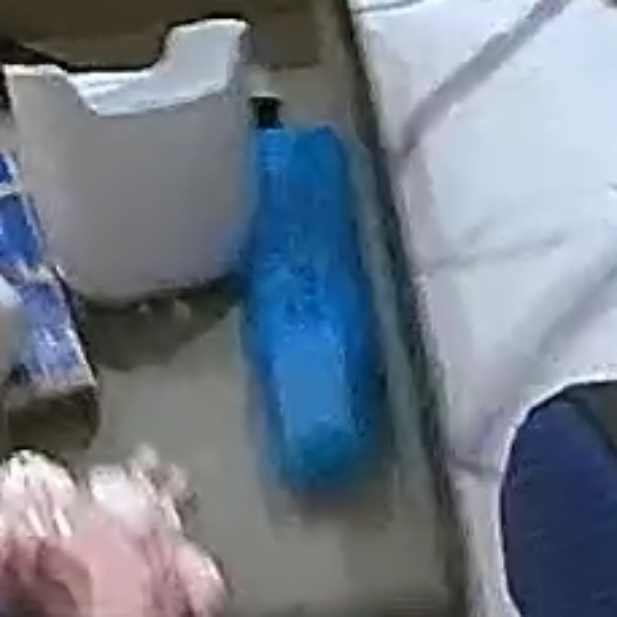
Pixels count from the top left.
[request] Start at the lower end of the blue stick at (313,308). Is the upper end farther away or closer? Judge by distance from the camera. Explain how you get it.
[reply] Ends: upper (295,114); lower (326,502)
Axis, lower to upper (right, down, forward): [-0.07, -0.74, 0.67]
Result: Farther away.
